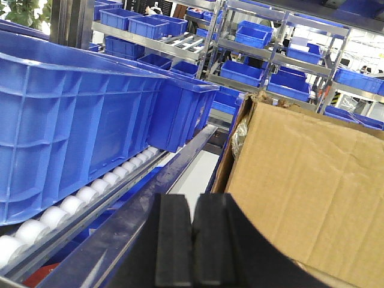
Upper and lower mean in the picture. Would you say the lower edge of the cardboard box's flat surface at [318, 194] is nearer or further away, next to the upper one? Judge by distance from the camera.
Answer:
further away
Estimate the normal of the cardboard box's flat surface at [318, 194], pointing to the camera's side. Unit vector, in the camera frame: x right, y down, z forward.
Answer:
x=-0.26, y=0.12, z=-0.96
